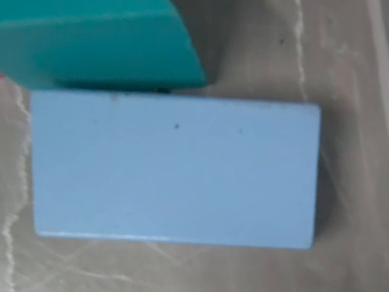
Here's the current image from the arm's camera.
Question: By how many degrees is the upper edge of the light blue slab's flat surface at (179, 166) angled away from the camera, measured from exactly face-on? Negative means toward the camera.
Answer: 11

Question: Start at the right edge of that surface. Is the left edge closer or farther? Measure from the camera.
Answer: farther

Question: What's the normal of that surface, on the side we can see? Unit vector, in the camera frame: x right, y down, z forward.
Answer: [-0.12, -0.24, -0.96]

